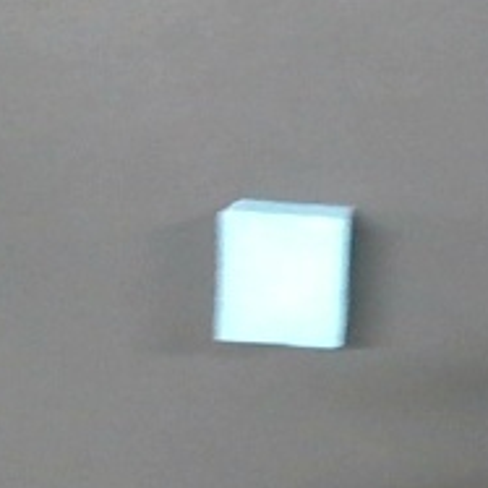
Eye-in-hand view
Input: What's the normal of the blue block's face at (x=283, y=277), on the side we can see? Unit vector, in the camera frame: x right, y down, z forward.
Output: [-0.17, 0.10, -0.98]
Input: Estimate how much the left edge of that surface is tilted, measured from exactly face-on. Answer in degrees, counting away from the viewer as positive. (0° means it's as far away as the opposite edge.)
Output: 8
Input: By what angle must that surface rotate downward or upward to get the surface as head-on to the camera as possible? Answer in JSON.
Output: {"turn": "up", "degrees": 8}
